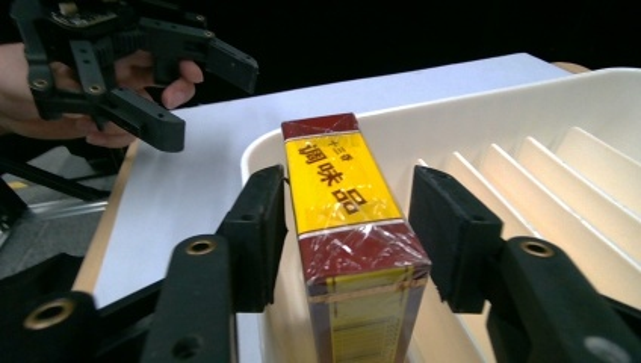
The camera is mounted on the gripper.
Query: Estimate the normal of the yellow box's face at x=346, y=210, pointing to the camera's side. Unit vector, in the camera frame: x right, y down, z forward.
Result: x=-0.02, y=-0.72, z=-0.69
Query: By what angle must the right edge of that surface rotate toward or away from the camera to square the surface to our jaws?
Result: turn it away from the camera by 2°
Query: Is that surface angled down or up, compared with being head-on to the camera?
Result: up
